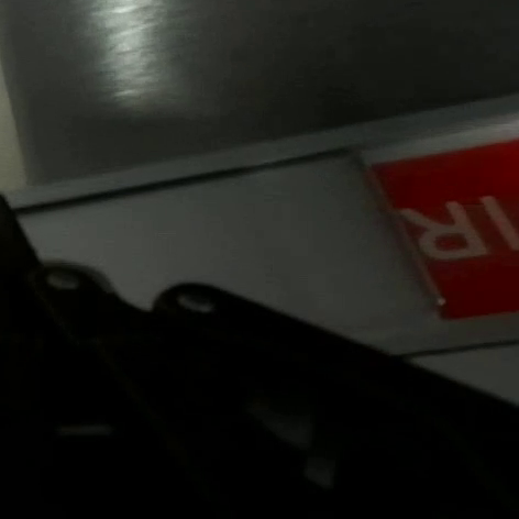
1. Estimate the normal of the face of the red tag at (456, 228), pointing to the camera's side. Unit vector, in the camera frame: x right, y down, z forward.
[0.10, -0.49, -0.86]
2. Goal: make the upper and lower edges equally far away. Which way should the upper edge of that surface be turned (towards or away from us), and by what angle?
turn it 33 degrees towards us
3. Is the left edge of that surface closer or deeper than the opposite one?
closer
